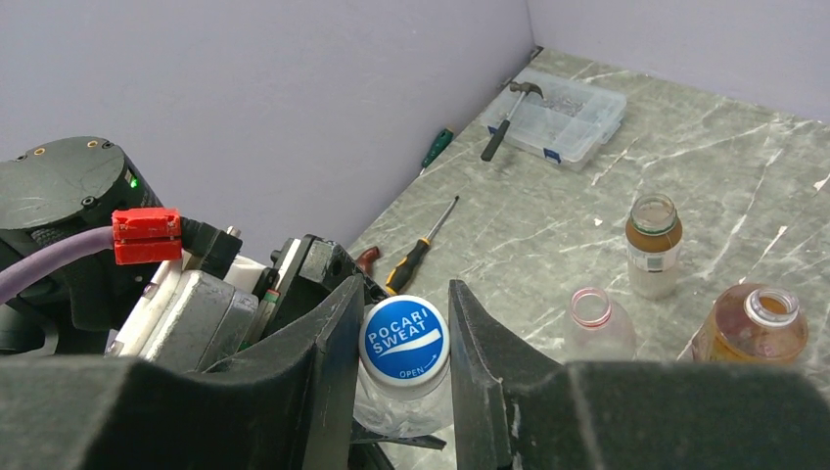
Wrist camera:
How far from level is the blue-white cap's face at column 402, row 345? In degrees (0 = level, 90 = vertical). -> 26°
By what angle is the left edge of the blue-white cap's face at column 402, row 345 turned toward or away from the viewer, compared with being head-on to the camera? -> away by 2°
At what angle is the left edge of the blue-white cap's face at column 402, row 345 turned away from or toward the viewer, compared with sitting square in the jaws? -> toward by 1°
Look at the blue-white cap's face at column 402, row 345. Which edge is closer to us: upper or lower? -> lower
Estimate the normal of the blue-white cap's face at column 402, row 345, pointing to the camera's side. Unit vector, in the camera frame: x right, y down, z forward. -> [-0.01, -0.39, -0.92]
